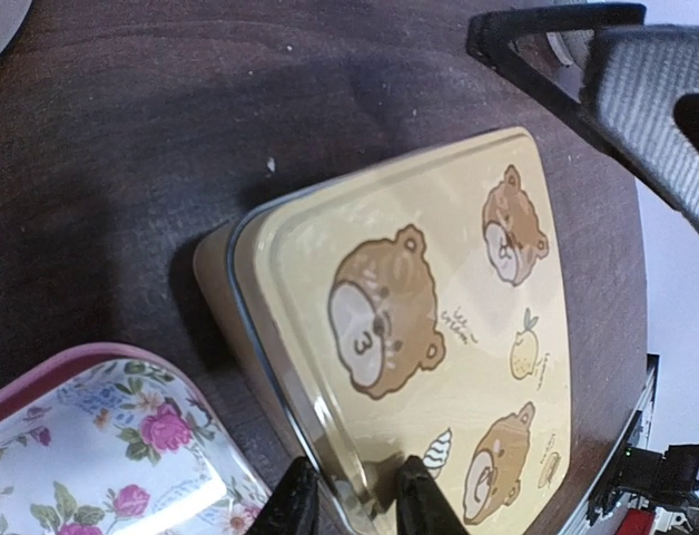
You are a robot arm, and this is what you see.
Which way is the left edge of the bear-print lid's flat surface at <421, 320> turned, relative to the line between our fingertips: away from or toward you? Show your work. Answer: Normal (right, down, forward): (0.55, 0.03, -0.83)
Line between the fingertips: (1.00, 0.00, -0.02)
Result: Toward
